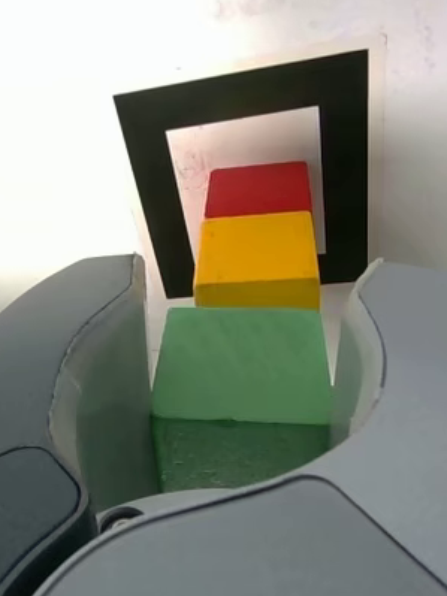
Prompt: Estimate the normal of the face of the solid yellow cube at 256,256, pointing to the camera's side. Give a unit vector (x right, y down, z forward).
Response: (-0.10, -0.76, -0.64)

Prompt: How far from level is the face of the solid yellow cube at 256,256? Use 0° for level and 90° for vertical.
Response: 89 deg

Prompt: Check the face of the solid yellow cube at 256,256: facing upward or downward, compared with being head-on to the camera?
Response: Upward

